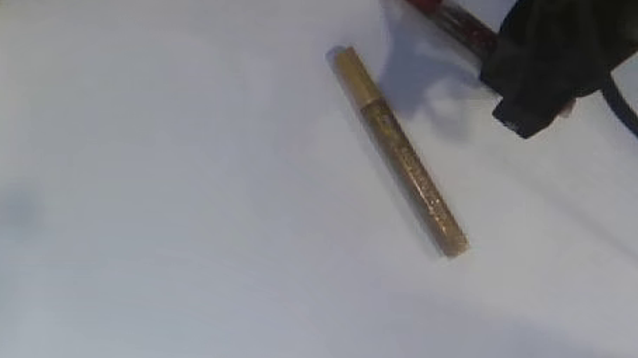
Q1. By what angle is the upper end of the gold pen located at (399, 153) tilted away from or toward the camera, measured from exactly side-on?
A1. Toward the camera by 3 degrees

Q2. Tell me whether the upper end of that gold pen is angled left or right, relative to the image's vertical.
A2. Left

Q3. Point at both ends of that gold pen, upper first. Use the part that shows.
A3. (339, 51) and (460, 254)

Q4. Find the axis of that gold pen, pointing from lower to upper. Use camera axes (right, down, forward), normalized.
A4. [-0.52, -0.85, -0.03]

